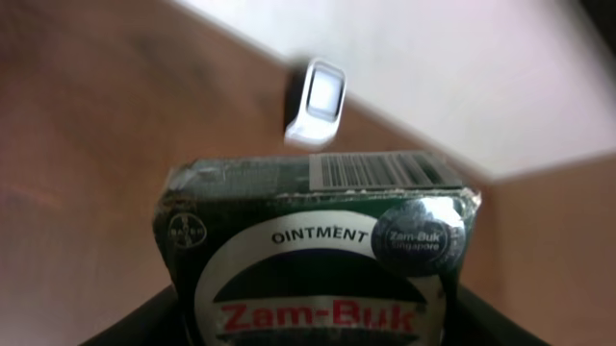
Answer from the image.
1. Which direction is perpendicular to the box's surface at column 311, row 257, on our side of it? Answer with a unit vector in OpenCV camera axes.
(0.00, 0.33, -0.94)
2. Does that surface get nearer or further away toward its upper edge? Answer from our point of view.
nearer
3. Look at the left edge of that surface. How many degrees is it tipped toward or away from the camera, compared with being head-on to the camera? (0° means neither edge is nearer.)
0 degrees
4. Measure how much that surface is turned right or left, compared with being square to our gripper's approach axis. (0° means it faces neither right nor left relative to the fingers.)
0 degrees
